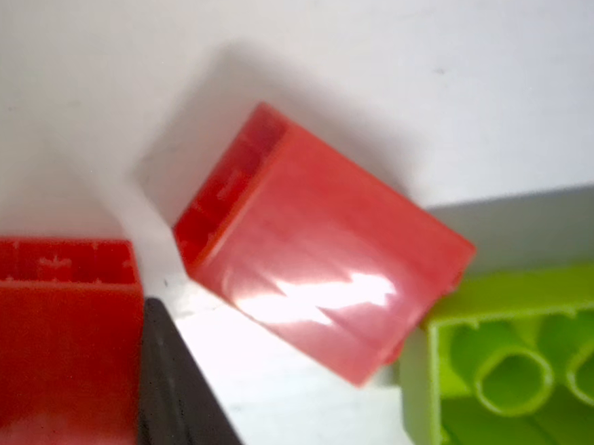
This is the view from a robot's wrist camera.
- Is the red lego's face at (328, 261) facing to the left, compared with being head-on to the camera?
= No.
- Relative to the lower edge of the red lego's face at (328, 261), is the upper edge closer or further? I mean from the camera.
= Closer.
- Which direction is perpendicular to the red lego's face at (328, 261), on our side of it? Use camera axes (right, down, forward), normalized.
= (0.37, 0.44, -0.82)
